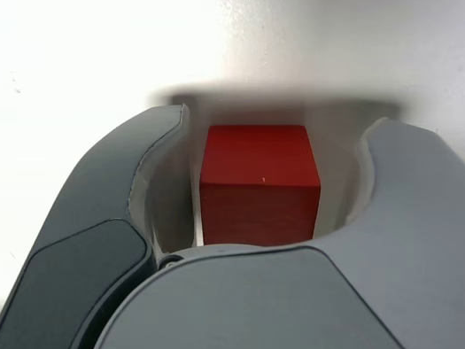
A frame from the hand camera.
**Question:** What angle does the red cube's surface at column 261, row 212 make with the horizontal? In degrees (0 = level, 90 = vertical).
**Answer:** 5 degrees.

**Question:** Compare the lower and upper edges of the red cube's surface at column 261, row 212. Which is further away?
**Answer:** Lower.

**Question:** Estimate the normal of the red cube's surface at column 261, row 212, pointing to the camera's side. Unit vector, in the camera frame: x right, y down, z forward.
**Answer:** x=-0.05, y=0.56, z=-0.83

